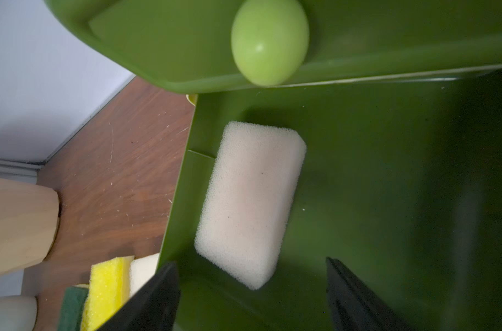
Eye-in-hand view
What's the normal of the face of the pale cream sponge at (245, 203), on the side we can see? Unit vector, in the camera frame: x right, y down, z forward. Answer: [-0.46, -0.23, -0.86]
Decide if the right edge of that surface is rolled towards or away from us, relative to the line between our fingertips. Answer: Towards
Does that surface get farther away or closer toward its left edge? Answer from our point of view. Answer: Farther away
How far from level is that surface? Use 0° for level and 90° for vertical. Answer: 2 deg
